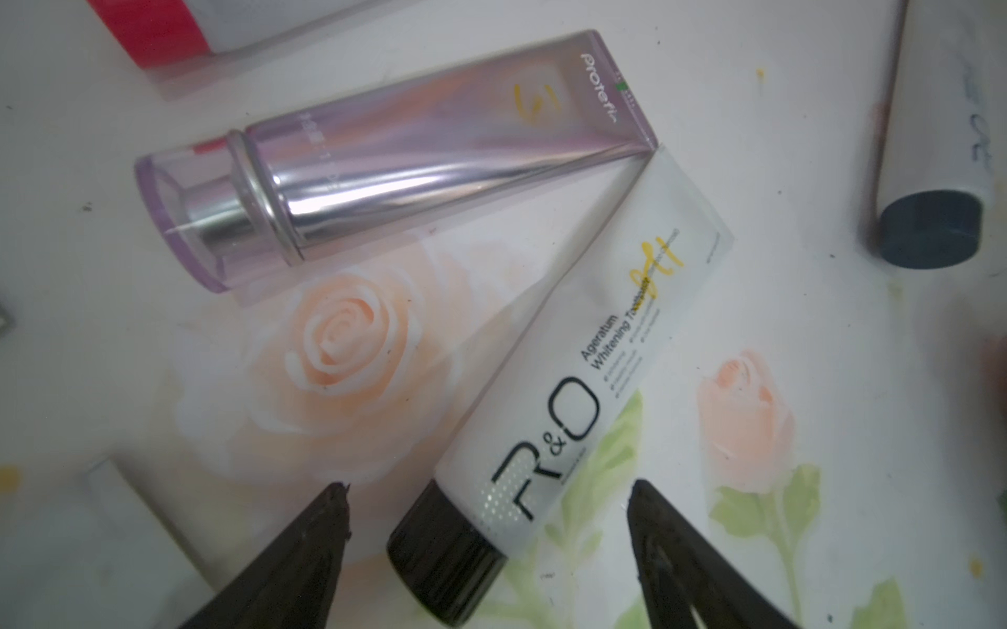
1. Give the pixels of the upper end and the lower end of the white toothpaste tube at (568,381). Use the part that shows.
(711,173) and (418,599)
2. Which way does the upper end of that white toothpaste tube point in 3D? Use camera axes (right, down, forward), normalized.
(0.63, -0.73, 0.28)
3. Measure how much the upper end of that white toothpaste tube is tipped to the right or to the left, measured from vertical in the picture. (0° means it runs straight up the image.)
Right by 35 degrees
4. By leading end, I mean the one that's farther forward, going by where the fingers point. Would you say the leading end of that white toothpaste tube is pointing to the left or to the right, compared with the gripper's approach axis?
Right
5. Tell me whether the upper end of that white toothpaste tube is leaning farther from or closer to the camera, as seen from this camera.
Farther
